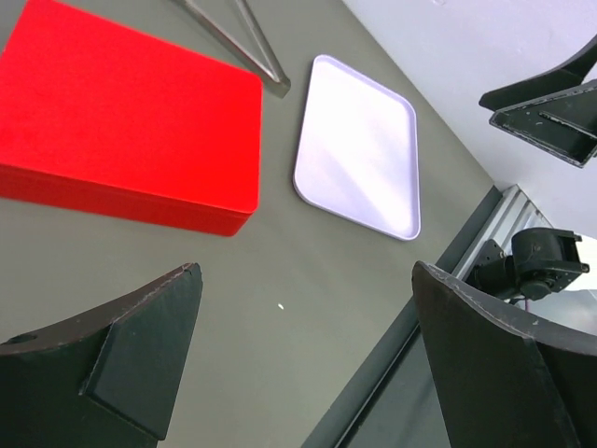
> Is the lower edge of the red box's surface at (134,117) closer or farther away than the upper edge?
Closer.
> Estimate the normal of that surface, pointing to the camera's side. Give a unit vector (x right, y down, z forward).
x=0.45, y=-0.39, z=-0.80
